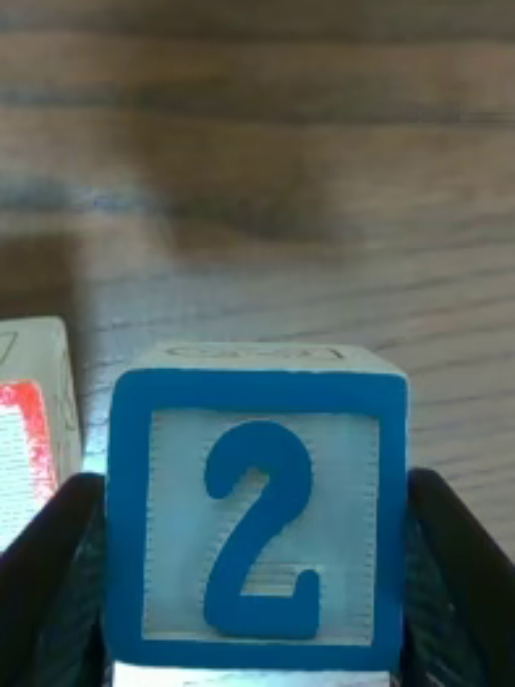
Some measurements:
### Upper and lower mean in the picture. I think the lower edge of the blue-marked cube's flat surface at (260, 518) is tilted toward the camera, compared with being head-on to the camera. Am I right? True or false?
false

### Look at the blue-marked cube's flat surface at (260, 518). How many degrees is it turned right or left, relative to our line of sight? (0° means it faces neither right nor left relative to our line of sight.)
right by 3 degrees

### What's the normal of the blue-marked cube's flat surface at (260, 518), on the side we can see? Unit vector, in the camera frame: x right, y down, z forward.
[0.04, 0.07, -1.00]

